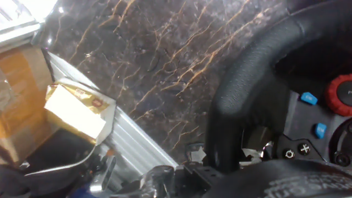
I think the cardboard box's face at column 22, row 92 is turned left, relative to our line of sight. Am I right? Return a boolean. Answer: False
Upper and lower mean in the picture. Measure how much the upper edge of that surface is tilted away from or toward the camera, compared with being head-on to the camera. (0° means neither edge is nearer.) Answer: 10° toward.
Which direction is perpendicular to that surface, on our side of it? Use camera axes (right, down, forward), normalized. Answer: [0.95, 0.15, -0.29]
